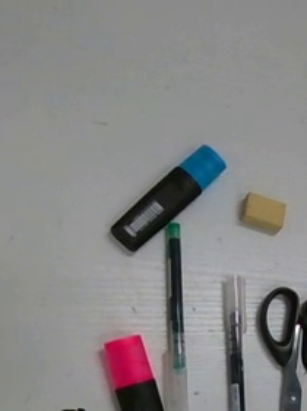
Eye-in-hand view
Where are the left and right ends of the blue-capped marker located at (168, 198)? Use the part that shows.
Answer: (119, 242) and (218, 153)
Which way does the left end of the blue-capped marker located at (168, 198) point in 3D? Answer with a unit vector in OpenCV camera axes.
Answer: (-0.68, 0.60, -0.42)
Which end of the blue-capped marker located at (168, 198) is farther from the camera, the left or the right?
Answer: the right end
